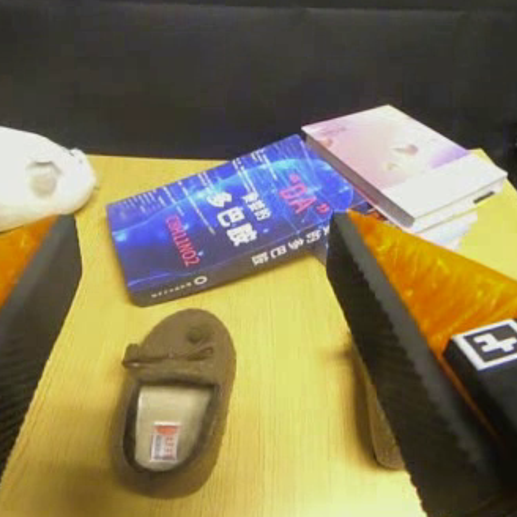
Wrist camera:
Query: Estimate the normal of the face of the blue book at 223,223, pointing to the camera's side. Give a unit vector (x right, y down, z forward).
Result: x=-0.20, y=-0.58, z=-0.79
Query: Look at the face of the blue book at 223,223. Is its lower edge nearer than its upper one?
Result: yes
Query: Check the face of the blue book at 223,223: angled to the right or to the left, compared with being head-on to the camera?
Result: left
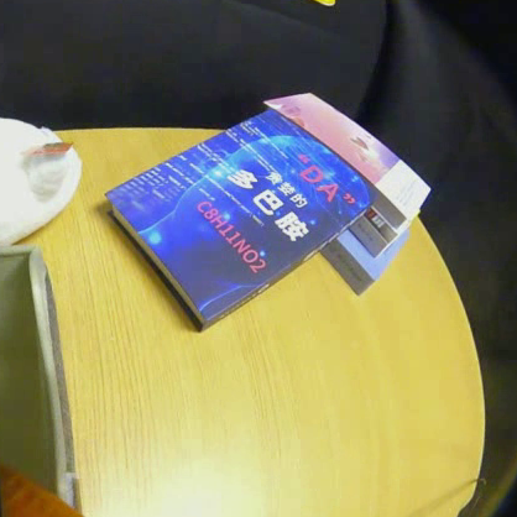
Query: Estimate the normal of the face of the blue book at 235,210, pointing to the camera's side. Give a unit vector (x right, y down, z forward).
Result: x=0.21, y=-0.48, z=-0.85
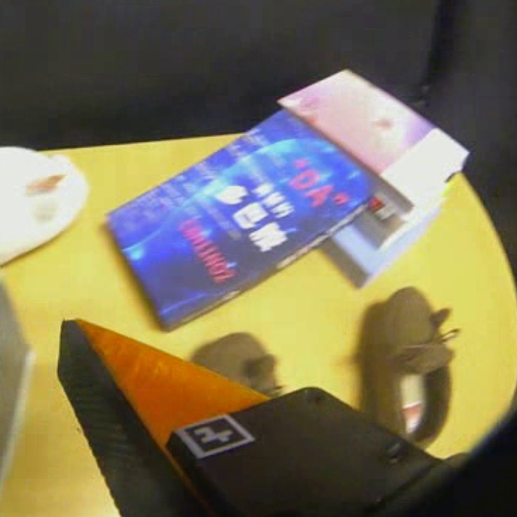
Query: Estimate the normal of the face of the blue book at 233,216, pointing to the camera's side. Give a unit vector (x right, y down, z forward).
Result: x=-0.02, y=-0.47, z=-0.88
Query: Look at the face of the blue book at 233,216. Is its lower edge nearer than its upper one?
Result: yes
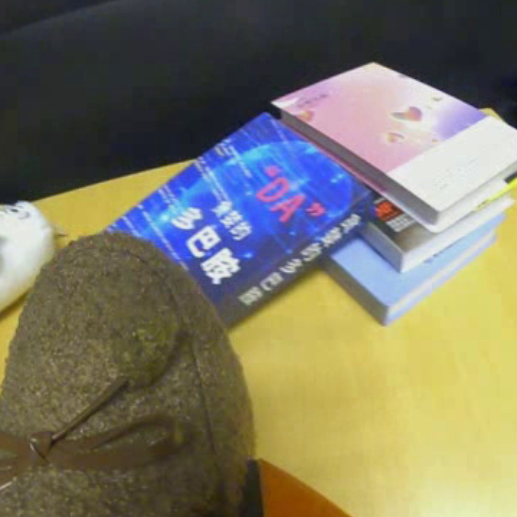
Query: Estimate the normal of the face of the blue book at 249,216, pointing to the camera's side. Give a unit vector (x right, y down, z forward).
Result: x=-0.38, y=-0.49, z=-0.79
